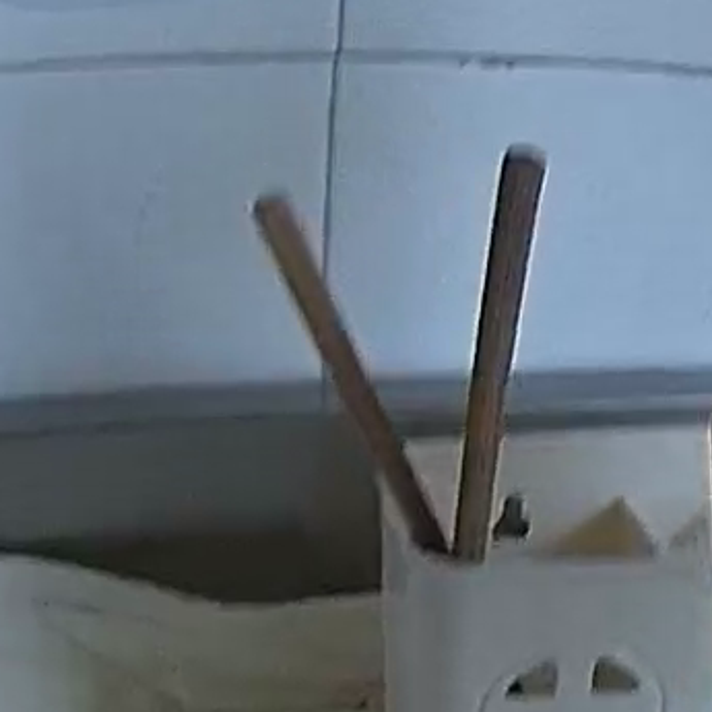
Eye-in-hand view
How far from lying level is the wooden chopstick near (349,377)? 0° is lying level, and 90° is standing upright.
64°

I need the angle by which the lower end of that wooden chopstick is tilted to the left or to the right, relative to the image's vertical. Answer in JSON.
{"direction": "right", "degrees": 26}

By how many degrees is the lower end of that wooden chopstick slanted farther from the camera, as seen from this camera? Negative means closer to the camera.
35

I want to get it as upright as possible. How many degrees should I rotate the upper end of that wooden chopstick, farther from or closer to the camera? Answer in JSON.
{"turn": "farther", "degrees": 14}

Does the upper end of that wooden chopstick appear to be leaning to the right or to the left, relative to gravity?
left

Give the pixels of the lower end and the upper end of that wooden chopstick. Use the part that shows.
(438,557) and (264,196)

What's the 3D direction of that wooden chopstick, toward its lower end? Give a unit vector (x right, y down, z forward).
(0.37, 0.75, 0.54)

